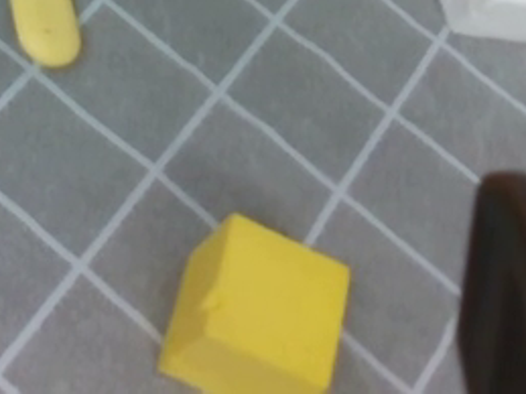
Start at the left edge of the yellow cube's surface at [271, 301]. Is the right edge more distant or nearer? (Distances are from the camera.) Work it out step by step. Normal (right, down, forward): (0.42, -0.36, -0.83)
Result: More distant
